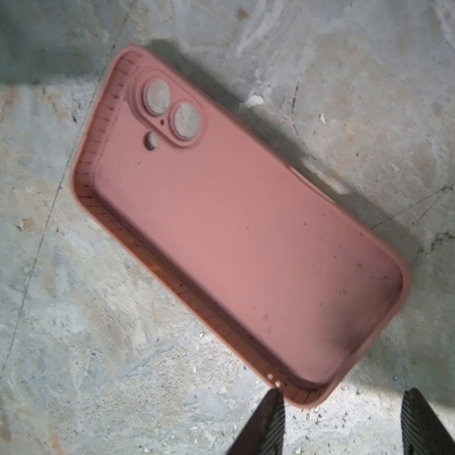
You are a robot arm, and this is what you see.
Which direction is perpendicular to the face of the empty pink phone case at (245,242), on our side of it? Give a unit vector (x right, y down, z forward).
x=-0.55, y=0.06, z=-0.83
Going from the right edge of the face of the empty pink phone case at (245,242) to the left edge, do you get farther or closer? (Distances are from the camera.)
farther
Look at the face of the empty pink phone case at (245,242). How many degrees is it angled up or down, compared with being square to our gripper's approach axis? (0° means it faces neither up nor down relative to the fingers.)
up by 21°
